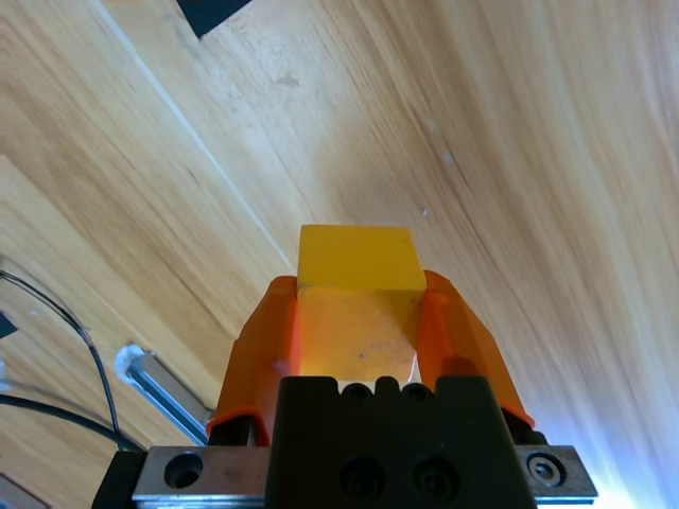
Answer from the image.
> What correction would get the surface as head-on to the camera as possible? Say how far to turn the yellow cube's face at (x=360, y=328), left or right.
Turn it 6 deg left
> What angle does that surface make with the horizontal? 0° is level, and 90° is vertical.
9 deg
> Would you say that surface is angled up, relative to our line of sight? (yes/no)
No
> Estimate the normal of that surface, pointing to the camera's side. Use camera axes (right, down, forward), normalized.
(0.04, 0.56, -0.82)
